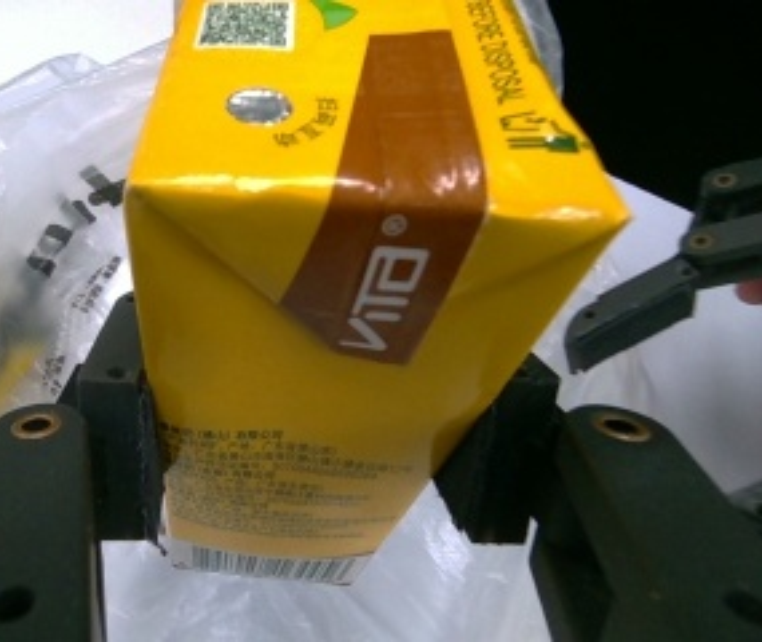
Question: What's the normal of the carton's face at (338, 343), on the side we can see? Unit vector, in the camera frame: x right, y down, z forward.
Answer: [0.10, 0.72, -0.68]

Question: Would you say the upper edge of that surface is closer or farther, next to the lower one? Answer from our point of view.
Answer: closer

